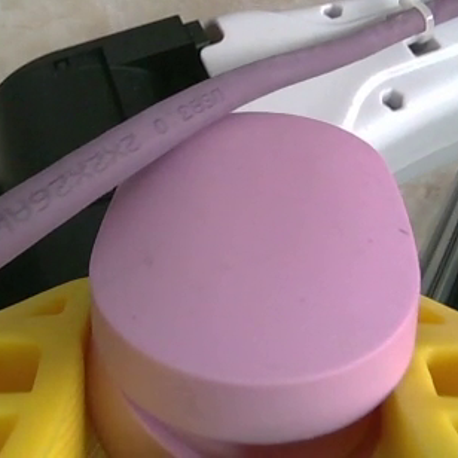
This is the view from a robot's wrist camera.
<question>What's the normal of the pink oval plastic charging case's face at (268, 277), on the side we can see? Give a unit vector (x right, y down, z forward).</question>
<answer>[-0.01, -0.68, -0.73]</answer>
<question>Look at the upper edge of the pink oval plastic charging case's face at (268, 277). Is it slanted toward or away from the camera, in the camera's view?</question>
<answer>away</answer>
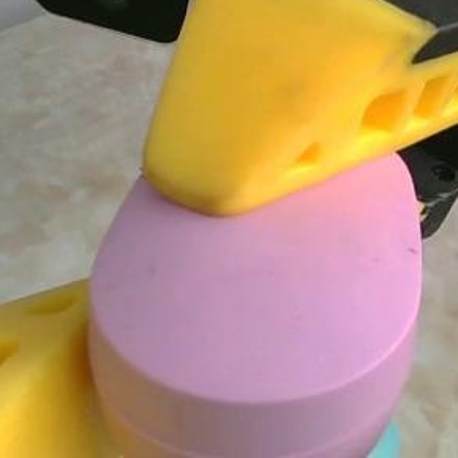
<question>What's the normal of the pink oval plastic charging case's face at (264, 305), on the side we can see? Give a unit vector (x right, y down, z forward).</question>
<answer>[-0.02, -0.70, -0.71]</answer>
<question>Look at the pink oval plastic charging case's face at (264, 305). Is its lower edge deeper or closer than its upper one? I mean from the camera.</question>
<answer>closer</answer>
